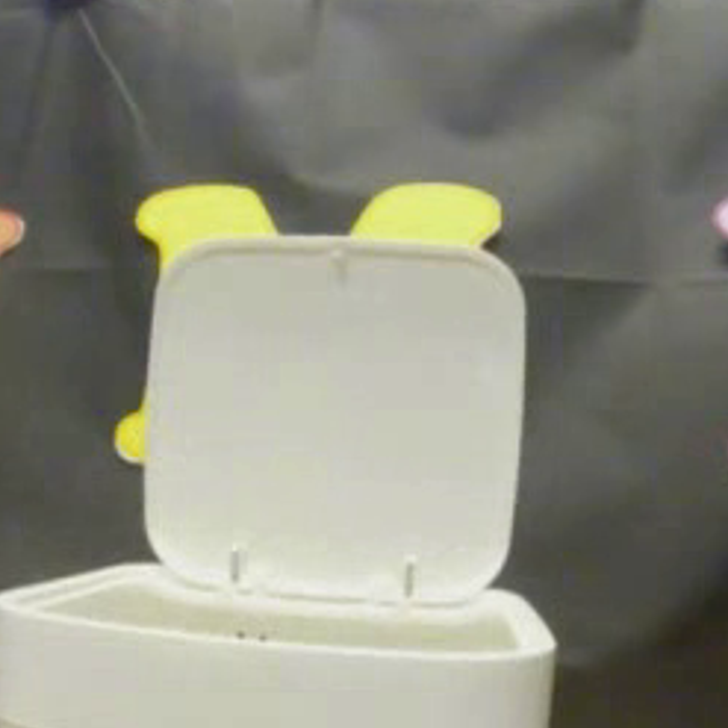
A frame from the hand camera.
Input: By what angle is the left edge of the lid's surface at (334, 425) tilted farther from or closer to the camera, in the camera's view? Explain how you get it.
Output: Normal (right, down, forward): x=-0.16, y=-0.08, z=-0.98
Result: Farther from the camera by 11 degrees.
